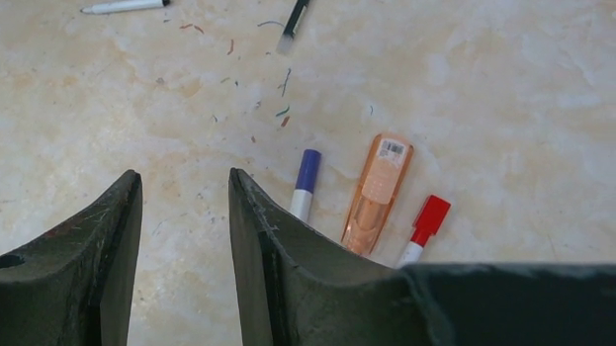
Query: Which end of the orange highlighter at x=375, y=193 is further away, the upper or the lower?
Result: upper
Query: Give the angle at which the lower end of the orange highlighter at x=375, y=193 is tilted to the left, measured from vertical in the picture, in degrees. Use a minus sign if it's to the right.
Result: 20
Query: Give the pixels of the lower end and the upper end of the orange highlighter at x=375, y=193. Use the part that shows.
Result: x=354, y=251 and x=396, y=135
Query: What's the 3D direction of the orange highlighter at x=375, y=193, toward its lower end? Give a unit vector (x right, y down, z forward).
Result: [-0.37, 0.92, -0.15]
